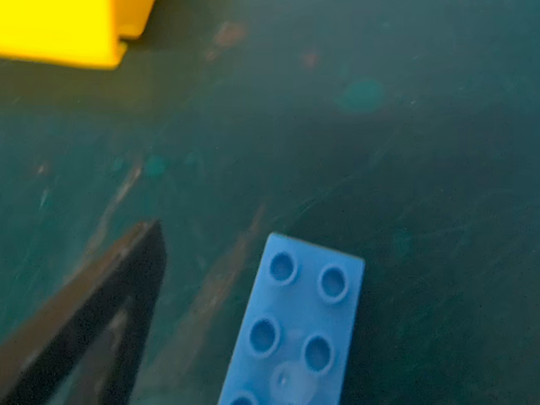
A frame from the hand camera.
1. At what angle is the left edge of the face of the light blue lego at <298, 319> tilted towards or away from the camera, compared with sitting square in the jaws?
towards by 2°
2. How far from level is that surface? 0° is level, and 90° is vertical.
5°
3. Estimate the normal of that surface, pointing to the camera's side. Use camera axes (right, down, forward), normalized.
[-0.13, -0.13, -0.98]
